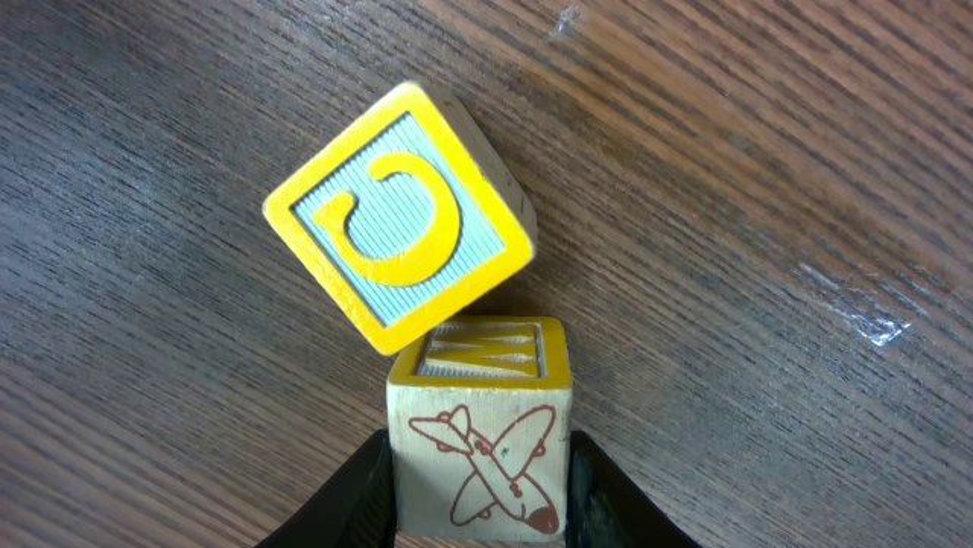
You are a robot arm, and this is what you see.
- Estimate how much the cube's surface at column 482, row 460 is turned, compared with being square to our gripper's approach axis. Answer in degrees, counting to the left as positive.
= 5
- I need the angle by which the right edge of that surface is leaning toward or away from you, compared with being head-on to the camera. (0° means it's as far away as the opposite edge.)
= 7° toward.
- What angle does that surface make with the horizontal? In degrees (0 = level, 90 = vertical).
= 1°.
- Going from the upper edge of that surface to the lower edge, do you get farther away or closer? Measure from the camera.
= Farther away.
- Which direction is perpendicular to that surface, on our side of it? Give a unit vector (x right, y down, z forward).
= (-0.08, 0.29, -0.95)
